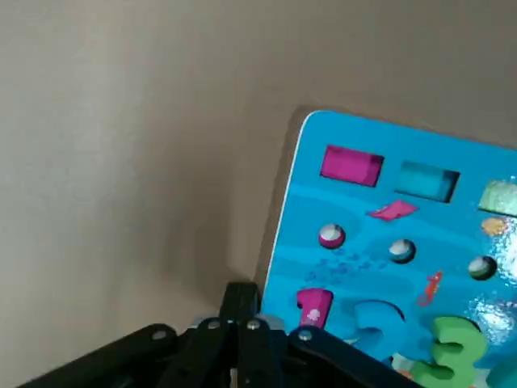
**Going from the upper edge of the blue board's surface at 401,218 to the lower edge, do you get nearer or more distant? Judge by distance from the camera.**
More distant

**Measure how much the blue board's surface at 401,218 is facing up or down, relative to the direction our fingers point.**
6° down

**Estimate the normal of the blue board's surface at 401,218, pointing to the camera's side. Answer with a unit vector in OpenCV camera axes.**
(-0.04, 0.22, -0.97)

